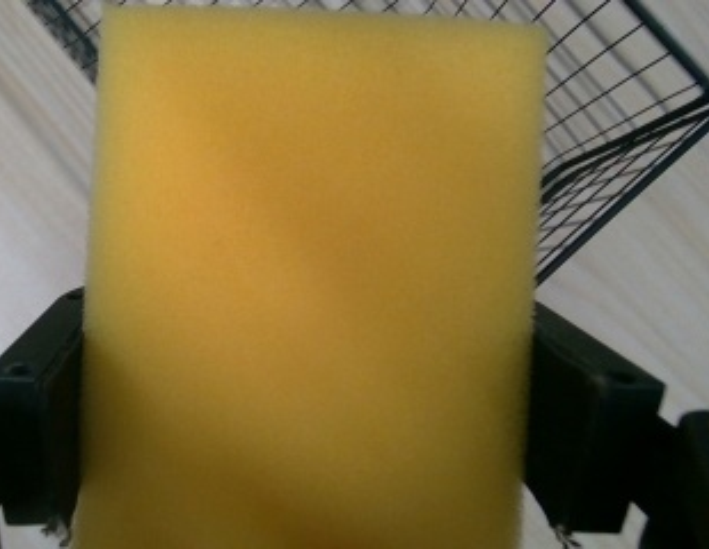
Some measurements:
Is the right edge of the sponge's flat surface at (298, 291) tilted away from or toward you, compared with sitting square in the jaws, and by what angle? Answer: 1° toward me
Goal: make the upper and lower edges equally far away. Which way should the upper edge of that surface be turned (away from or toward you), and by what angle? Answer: turn it 7° away from me
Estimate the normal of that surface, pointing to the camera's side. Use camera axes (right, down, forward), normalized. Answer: x=0.21, y=0.09, z=-0.97
